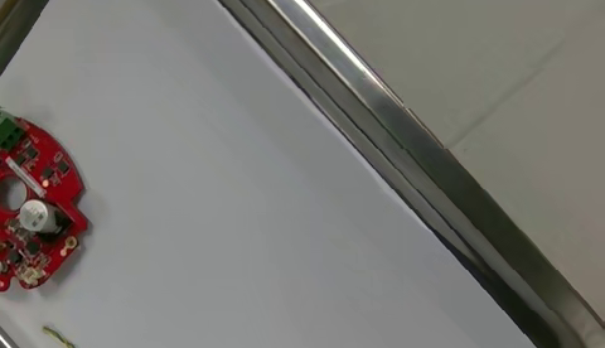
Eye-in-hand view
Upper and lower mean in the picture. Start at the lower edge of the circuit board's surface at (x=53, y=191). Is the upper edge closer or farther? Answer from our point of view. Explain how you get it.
Normal (right, down, forward): [-0.06, -0.25, -0.97]
Result: Farther

